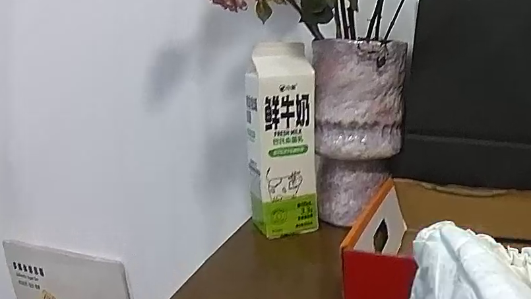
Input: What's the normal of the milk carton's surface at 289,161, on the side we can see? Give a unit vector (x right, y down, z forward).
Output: x=0.27, y=0.18, z=-0.95
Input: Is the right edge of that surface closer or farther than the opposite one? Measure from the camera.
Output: farther
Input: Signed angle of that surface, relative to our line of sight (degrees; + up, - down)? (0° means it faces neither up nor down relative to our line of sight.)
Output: -12
